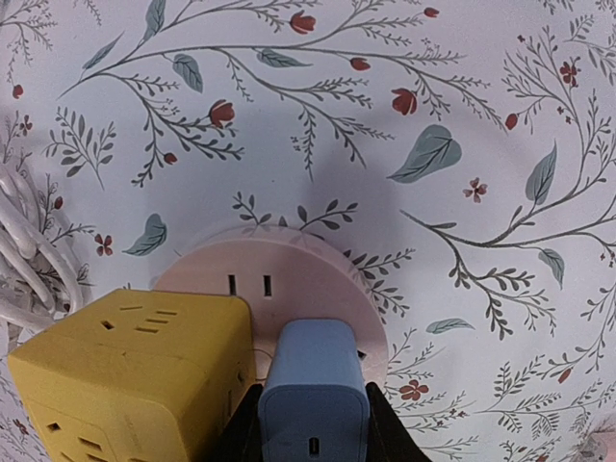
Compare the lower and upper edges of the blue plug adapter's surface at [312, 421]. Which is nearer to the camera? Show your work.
Normal (right, down, forward): (-0.04, 0.09, -0.99)
Result: upper
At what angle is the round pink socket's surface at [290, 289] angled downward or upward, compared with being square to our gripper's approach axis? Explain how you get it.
Normal (right, down, forward): (-0.09, 0.16, -0.98)
Fingers: (0.00, -0.42, 0.91)
Result: 16 degrees up
